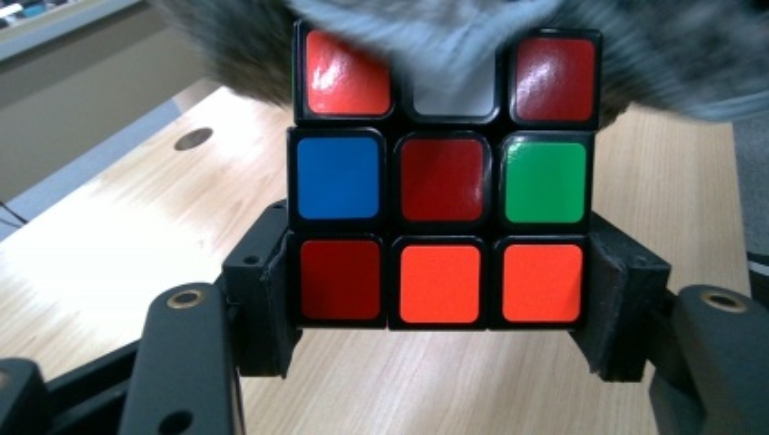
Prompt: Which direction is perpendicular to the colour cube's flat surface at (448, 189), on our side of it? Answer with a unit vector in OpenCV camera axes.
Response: x=-0.01, y=0.10, z=-0.99

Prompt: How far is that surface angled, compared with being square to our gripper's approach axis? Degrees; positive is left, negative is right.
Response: 1

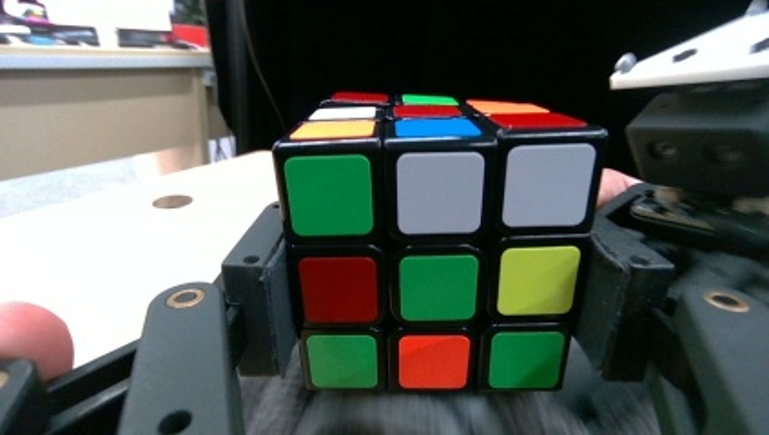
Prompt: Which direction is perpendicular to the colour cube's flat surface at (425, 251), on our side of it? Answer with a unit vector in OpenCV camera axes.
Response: x=-0.01, y=0.36, z=-0.93

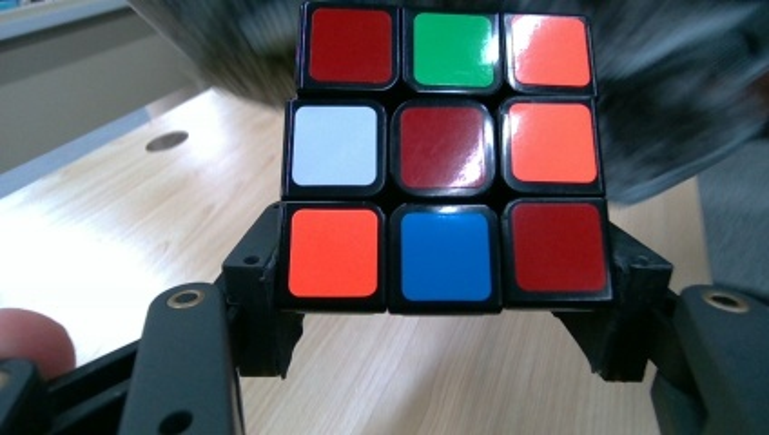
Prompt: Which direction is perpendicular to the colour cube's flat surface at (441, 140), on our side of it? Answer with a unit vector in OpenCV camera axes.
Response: x=-0.01, y=-0.18, z=-0.98

